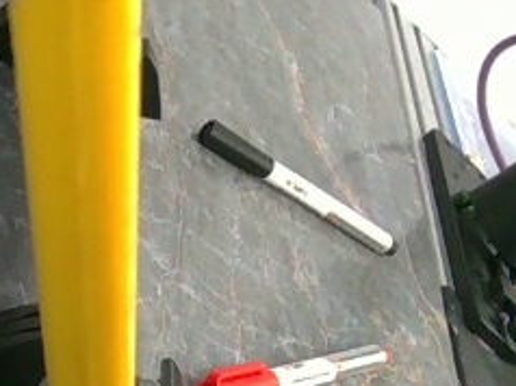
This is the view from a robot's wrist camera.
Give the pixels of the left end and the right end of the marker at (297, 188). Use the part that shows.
(201, 127) and (395, 250)
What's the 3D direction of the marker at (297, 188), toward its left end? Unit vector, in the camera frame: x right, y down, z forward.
x=-0.66, y=-0.40, z=-0.64
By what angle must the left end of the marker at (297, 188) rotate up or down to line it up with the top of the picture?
turn it 32 degrees down
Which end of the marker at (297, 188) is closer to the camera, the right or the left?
left
